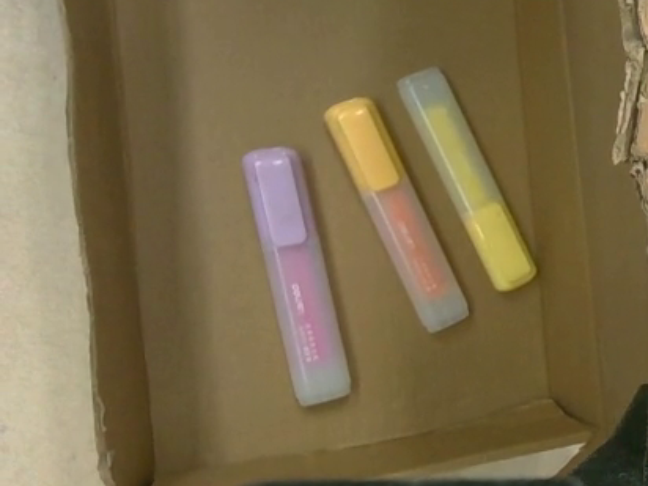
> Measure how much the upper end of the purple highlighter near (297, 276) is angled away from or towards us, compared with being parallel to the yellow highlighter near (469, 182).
towards by 4°
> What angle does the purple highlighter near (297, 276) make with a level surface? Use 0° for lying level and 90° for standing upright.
3°
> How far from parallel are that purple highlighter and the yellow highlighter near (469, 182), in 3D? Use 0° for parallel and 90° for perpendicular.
14°
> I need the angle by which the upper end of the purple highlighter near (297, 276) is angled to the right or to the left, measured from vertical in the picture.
left by 12°
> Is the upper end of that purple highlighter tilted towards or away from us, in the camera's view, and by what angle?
away by 1°
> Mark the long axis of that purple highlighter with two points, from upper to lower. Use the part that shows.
(270, 148) and (324, 402)
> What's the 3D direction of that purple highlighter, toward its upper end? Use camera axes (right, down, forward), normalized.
x=-0.18, y=-0.98, z=0.06
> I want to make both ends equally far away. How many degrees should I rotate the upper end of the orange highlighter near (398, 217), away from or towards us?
turn it towards us by 2°
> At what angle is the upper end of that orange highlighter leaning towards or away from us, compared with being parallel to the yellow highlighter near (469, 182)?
towards by 5°
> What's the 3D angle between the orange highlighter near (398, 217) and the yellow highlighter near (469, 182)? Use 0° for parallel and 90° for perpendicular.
5°
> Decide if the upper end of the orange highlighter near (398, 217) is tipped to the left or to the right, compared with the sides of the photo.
left
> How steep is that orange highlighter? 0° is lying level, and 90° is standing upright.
3°
